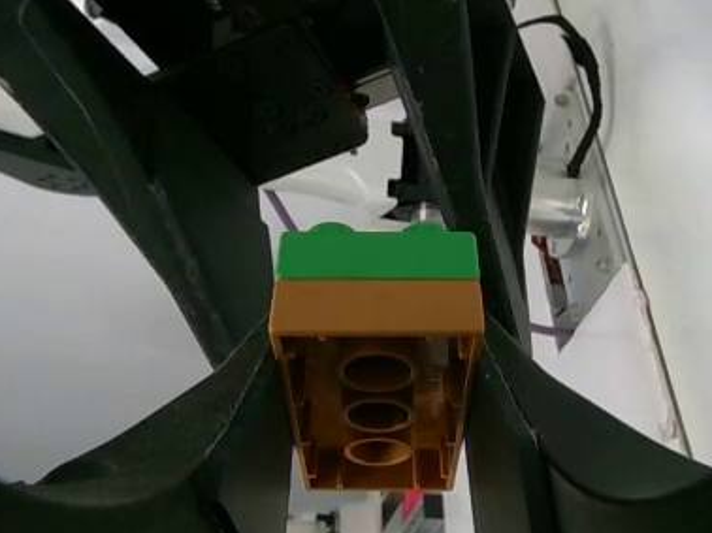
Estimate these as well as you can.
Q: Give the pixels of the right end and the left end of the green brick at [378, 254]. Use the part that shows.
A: [478, 253] and [277, 256]
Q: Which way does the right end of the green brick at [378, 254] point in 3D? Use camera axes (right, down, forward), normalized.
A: [1.00, -0.01, -0.04]
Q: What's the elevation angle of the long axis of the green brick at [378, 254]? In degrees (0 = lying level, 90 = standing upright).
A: 78°
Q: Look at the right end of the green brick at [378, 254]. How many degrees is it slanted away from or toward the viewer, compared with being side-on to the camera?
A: 1° toward
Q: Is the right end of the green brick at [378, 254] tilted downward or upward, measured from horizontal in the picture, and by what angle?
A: 1° up
